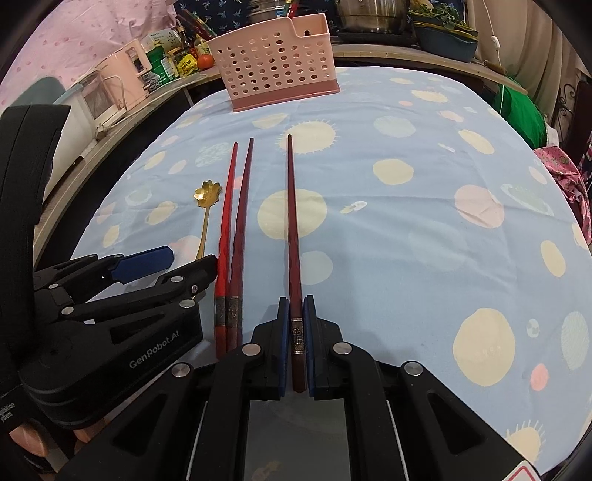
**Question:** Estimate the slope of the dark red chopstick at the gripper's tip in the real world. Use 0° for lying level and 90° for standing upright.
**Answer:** 2 degrees.

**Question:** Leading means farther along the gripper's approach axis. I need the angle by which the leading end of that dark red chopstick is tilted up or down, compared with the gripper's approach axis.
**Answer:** 40 degrees up.

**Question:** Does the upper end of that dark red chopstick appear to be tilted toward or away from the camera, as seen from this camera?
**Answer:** Away from the camera.

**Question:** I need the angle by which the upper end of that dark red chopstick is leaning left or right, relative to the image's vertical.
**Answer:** 2 degrees left.

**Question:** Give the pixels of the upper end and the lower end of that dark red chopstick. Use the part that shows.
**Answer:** (x=288, y=134) and (x=300, y=393)

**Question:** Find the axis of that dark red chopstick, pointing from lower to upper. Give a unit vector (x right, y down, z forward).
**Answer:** (-0.04, -0.79, 0.61)

